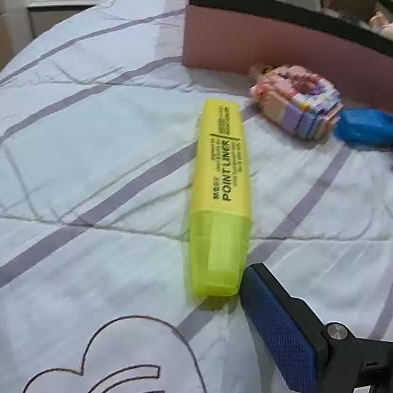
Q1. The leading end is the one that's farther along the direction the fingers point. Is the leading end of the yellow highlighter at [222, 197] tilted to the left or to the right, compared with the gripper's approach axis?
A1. right

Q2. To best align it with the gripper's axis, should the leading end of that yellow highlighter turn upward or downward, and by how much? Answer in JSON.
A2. {"turn": "down", "degrees": 38}

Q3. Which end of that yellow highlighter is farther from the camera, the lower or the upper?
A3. the upper end

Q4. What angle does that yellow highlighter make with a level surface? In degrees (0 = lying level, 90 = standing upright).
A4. 1°

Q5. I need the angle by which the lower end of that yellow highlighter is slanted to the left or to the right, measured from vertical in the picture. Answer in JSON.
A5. {"direction": "left", "degrees": 1}

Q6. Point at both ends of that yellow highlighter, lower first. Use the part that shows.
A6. [216, 296] and [219, 98]

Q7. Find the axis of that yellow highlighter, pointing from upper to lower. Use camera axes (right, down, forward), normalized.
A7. (-0.06, 0.81, -0.58)

